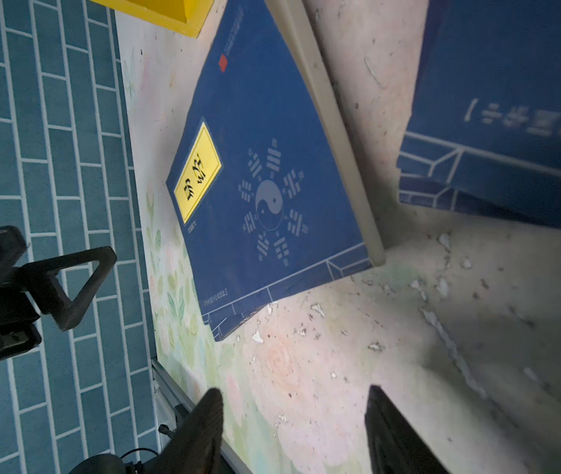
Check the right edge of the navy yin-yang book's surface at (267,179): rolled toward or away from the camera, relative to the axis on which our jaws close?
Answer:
Toward
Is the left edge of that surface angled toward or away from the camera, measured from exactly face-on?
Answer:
Away
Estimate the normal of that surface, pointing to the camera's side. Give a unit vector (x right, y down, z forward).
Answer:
x=-0.78, y=0.17, z=-0.60
